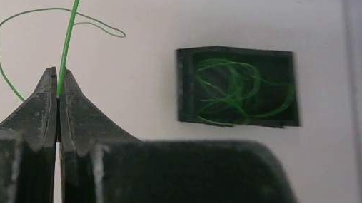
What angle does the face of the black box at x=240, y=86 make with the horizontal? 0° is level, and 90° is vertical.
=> 10 degrees
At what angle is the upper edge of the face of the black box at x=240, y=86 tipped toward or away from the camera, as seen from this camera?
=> 0 degrees
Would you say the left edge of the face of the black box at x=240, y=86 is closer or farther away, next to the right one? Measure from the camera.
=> Closer
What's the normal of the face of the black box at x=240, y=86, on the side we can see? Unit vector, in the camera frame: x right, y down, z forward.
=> [0.35, 0.05, -0.94]
